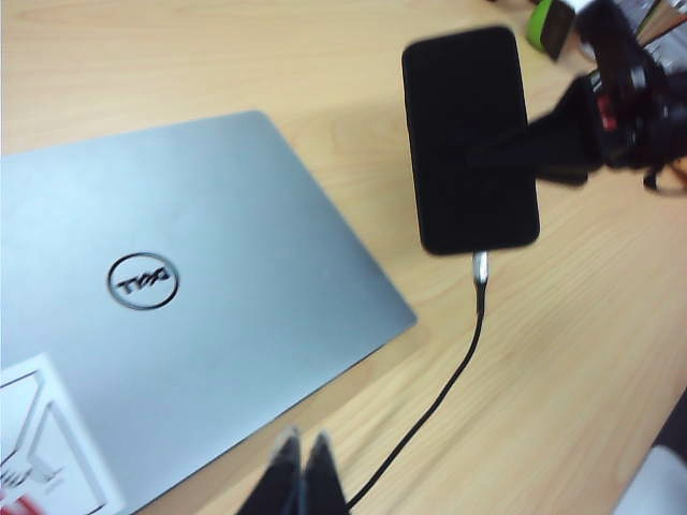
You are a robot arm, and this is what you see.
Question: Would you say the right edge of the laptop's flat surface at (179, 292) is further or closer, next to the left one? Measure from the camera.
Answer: Further.

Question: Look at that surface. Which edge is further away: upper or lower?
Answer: The upper edge.

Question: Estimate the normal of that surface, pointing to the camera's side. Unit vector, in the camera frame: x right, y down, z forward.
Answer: [0.39, -0.52, -0.76]

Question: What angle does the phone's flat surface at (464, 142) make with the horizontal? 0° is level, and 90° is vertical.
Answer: 49 deg.

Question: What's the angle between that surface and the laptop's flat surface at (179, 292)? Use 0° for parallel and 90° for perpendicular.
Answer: 47 deg.

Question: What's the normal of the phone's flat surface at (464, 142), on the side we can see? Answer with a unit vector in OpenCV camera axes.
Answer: [-0.22, -0.05, -0.97]

